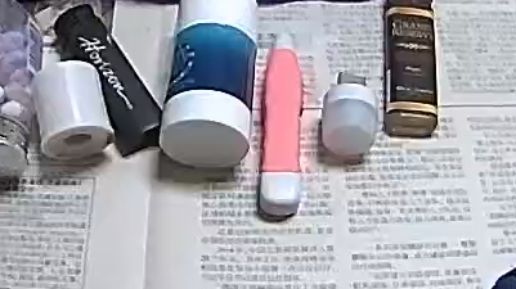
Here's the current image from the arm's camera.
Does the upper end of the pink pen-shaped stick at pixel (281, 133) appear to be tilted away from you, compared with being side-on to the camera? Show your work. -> Ends: upper (283, 46); lower (277, 220)
Axis, lower to upper (right, down, forward): (0.04, -0.86, 0.51)
Result: Yes.
